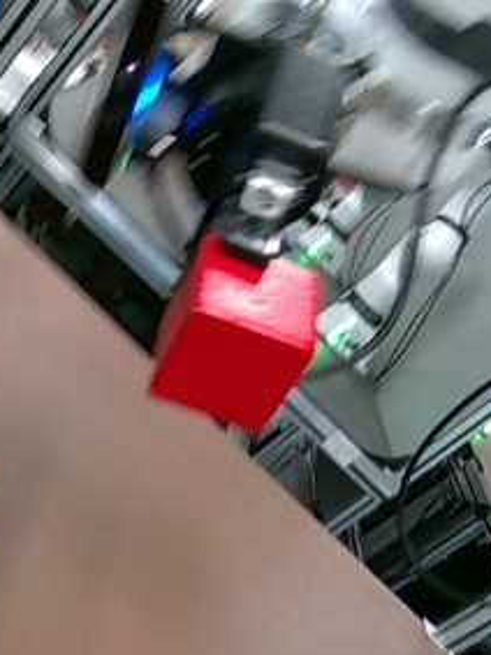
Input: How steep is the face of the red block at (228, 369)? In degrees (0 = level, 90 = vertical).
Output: 68 degrees
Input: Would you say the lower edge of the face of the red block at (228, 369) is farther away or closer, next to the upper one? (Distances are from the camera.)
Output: farther away
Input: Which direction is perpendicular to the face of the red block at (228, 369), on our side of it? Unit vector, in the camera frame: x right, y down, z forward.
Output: [-0.13, 0.65, -0.75]
